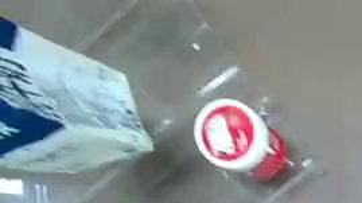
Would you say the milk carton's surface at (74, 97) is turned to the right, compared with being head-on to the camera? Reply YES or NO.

YES

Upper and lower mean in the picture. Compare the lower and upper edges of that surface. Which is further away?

the upper edge

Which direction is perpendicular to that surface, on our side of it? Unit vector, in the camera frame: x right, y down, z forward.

(0.80, -0.45, -0.40)

